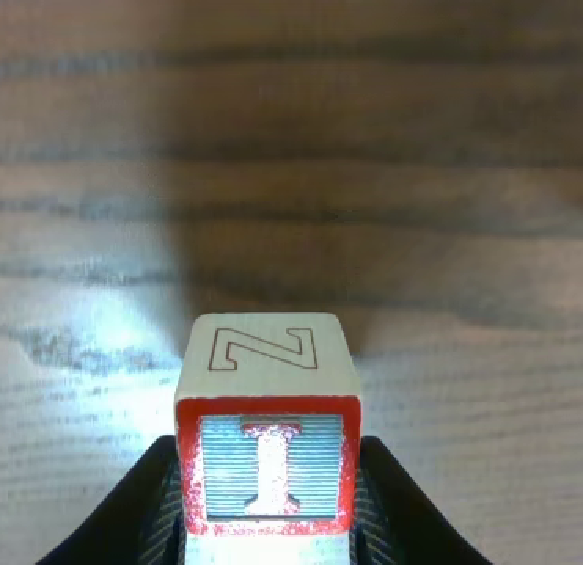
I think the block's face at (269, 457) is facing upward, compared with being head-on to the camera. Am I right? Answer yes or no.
No
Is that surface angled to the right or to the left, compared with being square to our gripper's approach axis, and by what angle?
0°
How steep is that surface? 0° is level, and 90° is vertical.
6°
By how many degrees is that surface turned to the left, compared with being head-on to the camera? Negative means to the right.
-1
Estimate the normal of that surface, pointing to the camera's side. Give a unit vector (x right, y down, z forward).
(0.05, 0.28, -0.96)
